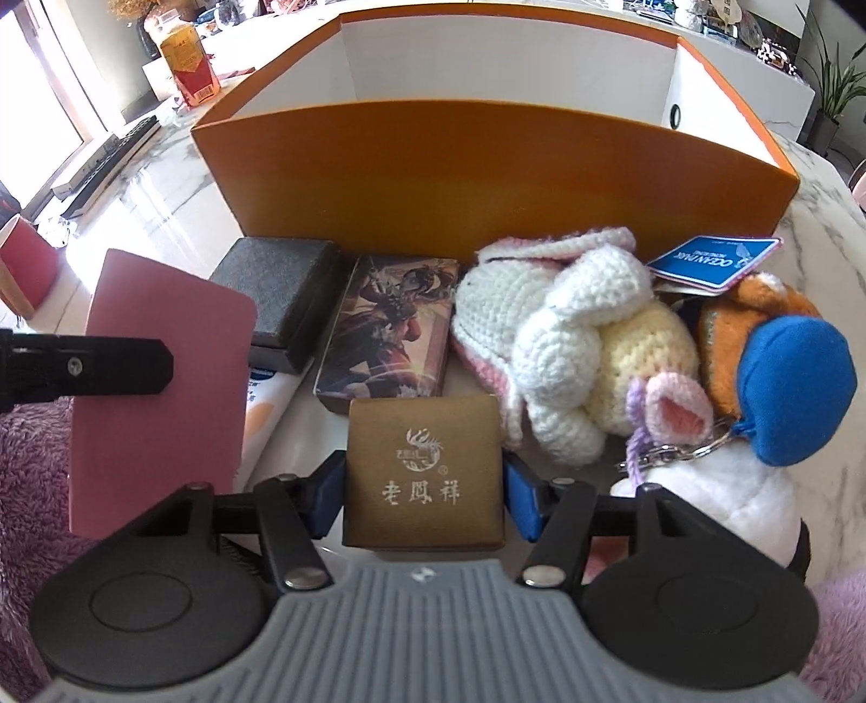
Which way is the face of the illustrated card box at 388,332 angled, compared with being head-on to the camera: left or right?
Left

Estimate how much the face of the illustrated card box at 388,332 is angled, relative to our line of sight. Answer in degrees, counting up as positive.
32

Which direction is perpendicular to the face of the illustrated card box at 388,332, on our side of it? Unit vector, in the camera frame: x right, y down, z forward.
(-0.09, -0.48, -0.87)

